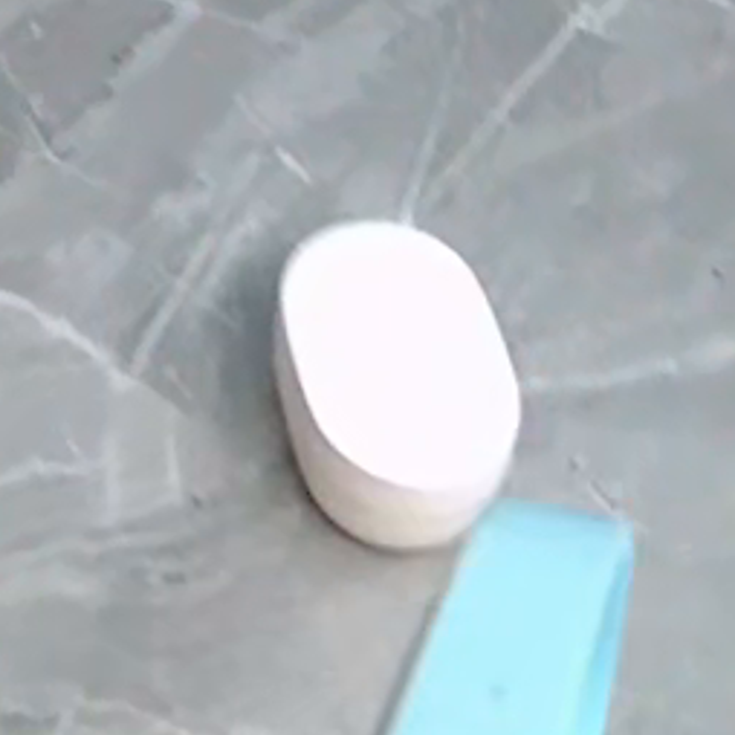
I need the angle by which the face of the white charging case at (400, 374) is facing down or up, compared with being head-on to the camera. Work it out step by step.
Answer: Normal (right, down, forward): (0.13, -0.61, -0.78)
Result: 38° up.
